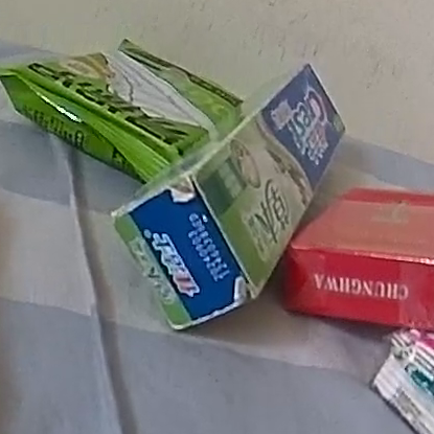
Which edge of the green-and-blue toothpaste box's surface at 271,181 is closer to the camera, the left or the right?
Left.

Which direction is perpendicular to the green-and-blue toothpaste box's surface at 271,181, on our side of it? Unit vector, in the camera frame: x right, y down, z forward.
(0.82, -0.40, -0.41)

